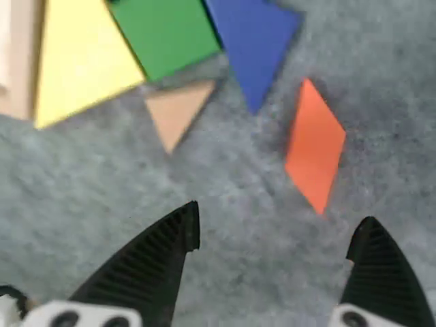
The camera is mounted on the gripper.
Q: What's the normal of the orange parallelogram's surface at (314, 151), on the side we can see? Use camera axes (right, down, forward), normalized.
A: (-0.12, 0.44, -0.89)
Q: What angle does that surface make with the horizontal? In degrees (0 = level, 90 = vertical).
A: 3 degrees
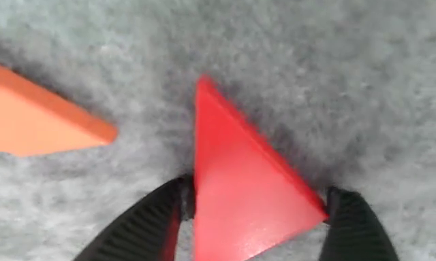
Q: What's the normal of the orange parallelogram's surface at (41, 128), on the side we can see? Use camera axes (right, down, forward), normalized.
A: (-0.11, 0.58, -0.80)
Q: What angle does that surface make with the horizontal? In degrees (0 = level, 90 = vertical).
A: 8 degrees
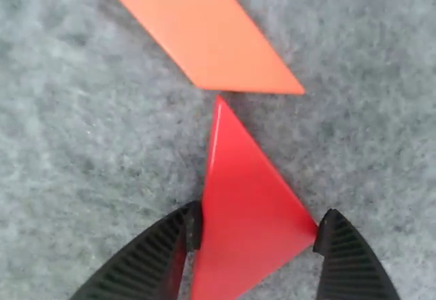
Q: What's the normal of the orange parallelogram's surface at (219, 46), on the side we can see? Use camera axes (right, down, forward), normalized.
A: (0.07, 0.33, -0.94)
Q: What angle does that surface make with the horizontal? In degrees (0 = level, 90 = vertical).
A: 4 degrees
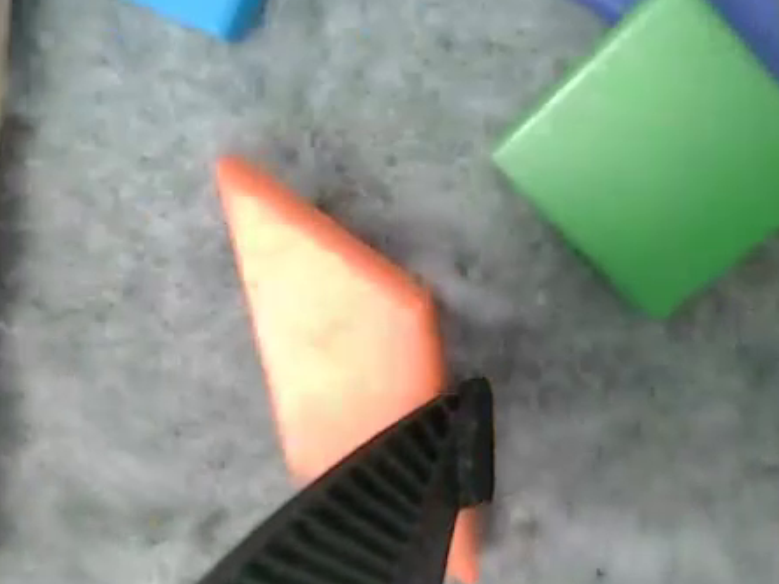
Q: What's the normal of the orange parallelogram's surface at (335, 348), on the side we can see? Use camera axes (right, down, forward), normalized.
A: (-0.25, 0.25, -0.93)
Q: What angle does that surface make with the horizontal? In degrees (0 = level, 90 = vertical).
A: 5 degrees
